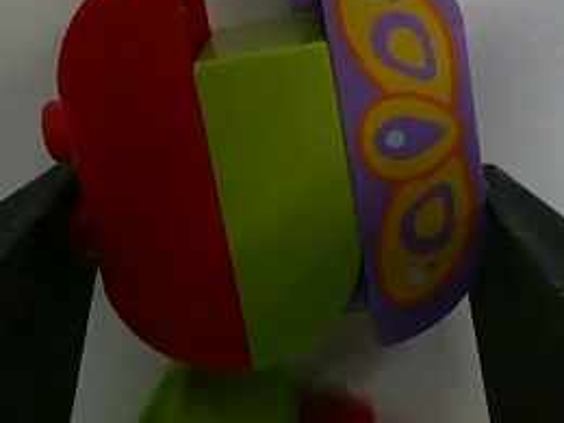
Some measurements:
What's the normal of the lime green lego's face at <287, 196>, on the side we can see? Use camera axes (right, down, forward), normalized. [-0.04, 0.37, -0.93]
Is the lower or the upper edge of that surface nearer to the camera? upper
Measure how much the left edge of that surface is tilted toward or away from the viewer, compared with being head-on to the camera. away by 2°
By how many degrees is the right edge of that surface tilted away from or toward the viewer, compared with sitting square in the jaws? 0°
